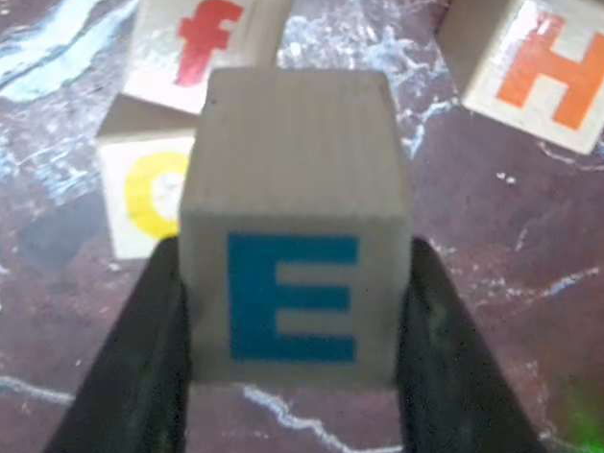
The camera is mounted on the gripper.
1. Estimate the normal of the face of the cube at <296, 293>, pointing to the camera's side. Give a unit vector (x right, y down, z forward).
x=0.02, y=0.64, z=-0.77
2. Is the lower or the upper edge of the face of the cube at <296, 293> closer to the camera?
The upper edge.
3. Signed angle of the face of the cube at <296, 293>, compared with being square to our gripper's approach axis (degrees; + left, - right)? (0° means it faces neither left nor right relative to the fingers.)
-1
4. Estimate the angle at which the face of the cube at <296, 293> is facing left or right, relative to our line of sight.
Right by 1°.
